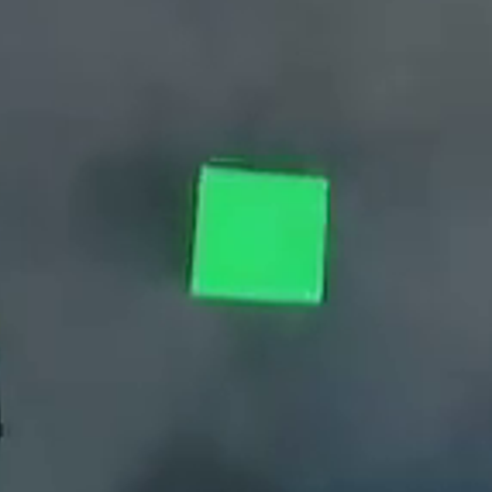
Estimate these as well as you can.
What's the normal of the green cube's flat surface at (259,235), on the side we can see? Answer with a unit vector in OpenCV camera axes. (0.05, 0.01, -1.00)
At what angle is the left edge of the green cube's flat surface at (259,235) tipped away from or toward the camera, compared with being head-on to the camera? Toward by 4 degrees.
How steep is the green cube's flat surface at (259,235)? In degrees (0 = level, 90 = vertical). 4 degrees.
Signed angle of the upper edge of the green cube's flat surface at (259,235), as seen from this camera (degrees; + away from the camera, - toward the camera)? 1
